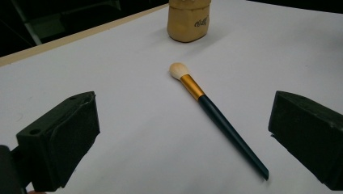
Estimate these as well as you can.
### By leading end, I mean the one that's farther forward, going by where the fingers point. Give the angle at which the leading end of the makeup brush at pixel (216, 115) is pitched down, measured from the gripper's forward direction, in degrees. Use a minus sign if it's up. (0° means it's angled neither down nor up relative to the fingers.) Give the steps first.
Ends: upper (172, 63); lower (269, 178)
Axis, lower to upper (right, down, forward): x=-0.41, y=-0.61, z=0.67
Fingers: x=0.00, y=-0.30, z=0.95
Result: -25

